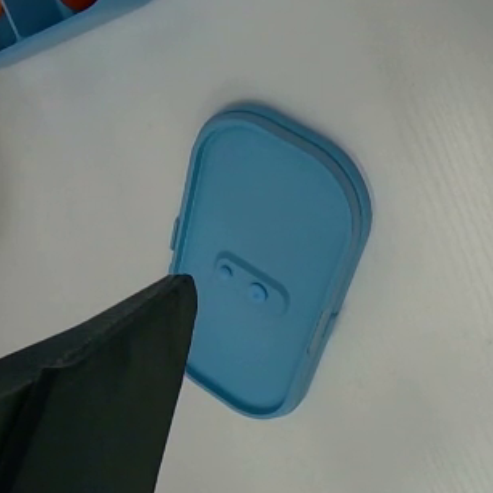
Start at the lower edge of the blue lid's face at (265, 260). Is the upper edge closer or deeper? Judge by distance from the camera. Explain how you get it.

Normal (right, down, forward): (-0.60, 0.39, -0.70)
Result: closer

